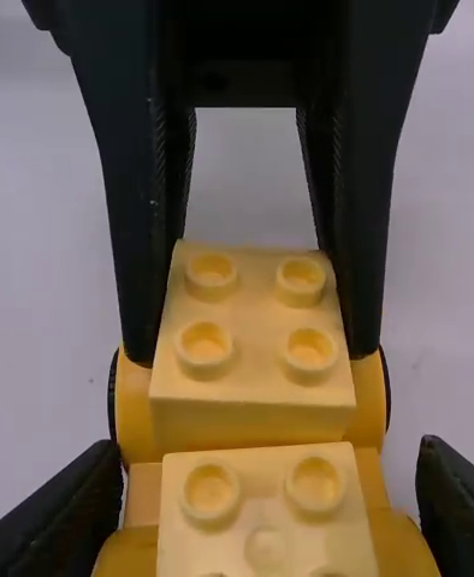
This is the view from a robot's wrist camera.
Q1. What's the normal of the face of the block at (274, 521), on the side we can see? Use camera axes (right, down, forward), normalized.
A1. [-0.01, -0.64, -0.77]

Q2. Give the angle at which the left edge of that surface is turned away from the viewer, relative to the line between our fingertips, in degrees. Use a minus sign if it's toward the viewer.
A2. -3

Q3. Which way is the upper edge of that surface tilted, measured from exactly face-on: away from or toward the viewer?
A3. away from the viewer

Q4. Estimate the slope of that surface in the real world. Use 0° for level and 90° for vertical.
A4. 2°

